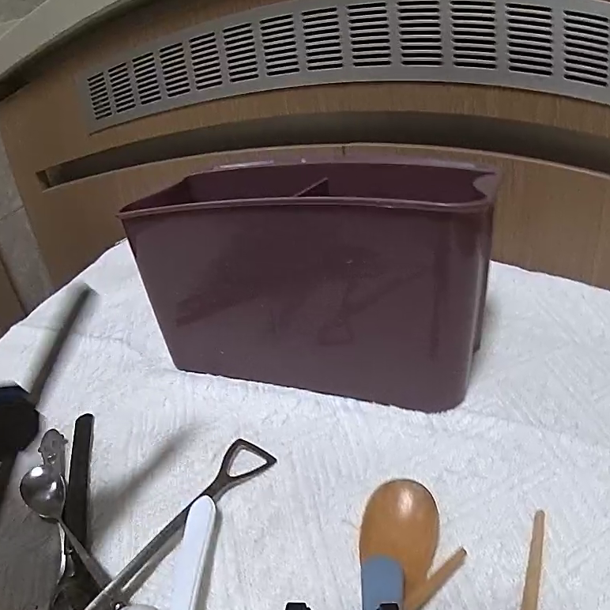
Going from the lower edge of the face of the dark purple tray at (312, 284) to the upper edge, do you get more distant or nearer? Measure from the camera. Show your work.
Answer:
Normal (right, down, forward): x=-0.42, y=0.48, z=-0.77
Result: nearer
